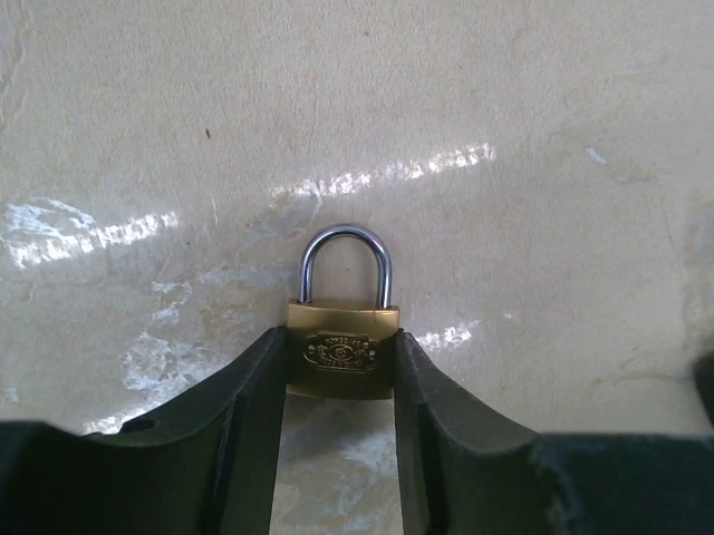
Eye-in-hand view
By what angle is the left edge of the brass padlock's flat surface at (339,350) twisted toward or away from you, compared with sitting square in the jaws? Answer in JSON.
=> {"direction": "away", "degrees": 5}
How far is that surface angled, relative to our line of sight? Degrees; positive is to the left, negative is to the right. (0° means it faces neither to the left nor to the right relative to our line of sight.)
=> 8
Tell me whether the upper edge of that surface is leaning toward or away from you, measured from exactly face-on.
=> toward
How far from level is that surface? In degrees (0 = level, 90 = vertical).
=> 13 degrees
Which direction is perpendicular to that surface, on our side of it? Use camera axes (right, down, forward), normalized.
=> x=-0.09, y=0.11, z=-0.99
